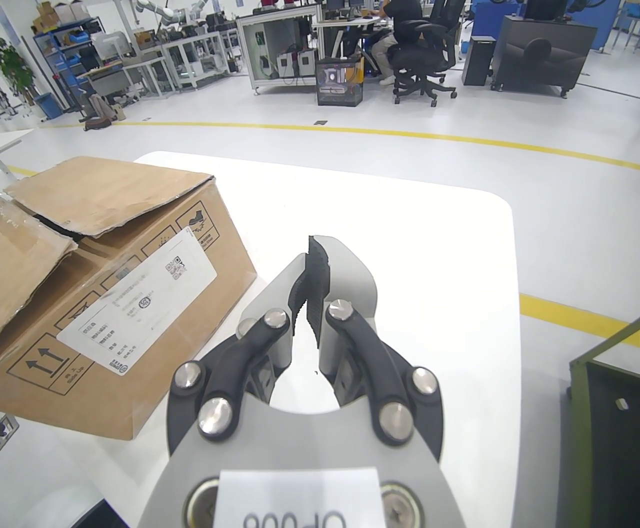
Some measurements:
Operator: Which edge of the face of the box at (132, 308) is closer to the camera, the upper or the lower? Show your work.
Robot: Normal (right, down, forward): [0.89, 0.29, -0.37]
Result: upper
